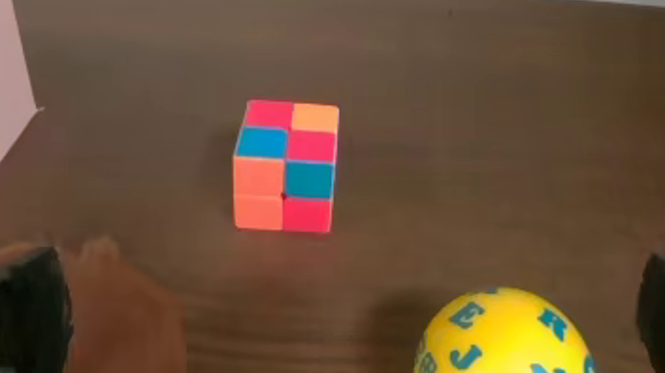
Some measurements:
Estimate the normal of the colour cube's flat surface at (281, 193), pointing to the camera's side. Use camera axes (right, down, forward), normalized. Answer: x=-0.07, y=0.68, z=-0.73
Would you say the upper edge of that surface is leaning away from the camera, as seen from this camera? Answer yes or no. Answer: no
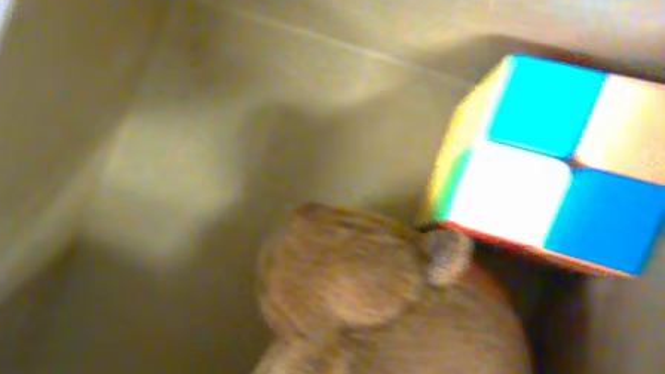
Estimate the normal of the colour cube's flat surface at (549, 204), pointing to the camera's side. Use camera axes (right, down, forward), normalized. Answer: x=0.06, y=-0.10, z=-0.99
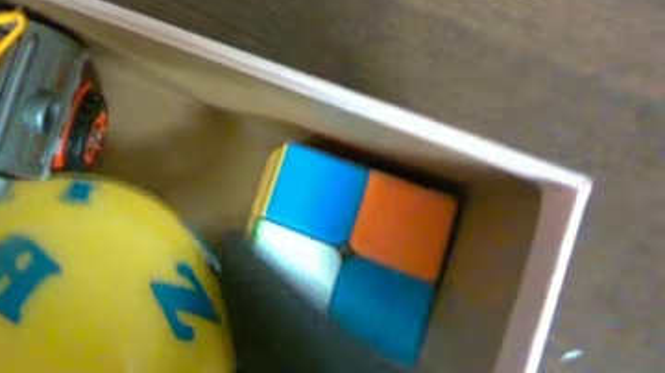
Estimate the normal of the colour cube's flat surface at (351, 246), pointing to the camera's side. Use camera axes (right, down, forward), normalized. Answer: x=0.17, y=-0.03, z=-0.99
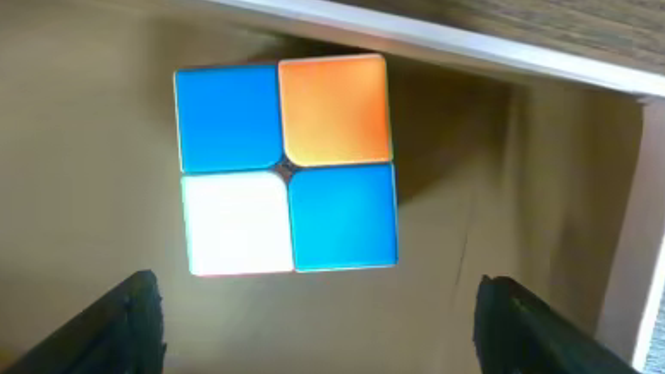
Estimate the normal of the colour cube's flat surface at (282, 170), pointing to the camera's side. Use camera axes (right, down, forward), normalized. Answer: x=-0.06, y=0.20, z=-0.98
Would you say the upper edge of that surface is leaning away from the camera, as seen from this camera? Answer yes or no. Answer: no
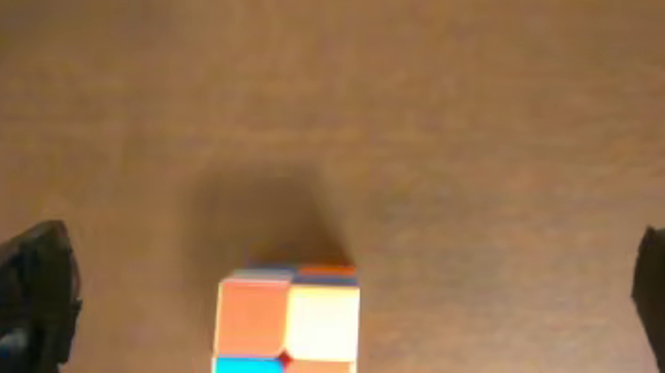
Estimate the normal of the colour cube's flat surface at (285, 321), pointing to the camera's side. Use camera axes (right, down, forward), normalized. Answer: x=-0.04, y=0.00, z=-1.00
